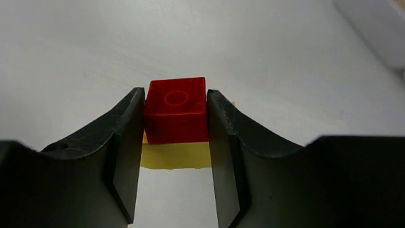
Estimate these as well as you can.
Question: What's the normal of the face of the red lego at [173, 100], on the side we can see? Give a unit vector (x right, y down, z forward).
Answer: (-0.06, -0.72, -0.69)

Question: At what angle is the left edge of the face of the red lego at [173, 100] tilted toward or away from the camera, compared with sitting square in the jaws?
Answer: 6 deg away

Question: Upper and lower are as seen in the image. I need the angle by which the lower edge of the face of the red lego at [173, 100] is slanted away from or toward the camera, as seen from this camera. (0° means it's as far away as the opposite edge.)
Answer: 49 deg toward

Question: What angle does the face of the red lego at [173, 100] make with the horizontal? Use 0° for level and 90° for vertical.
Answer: 51 deg

